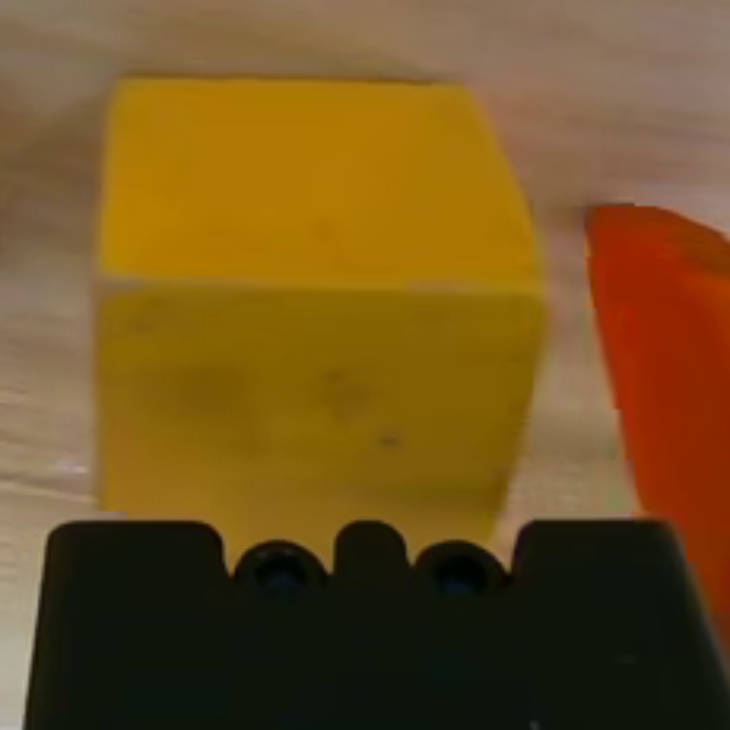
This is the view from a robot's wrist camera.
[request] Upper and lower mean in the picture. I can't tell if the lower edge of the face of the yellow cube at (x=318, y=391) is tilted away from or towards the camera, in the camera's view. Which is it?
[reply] Away
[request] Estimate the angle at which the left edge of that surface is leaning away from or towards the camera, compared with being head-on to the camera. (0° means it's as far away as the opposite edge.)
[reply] Towards by 4 deg
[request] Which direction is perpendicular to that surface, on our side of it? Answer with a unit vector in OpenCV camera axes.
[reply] [0.08, 0.66, -0.75]
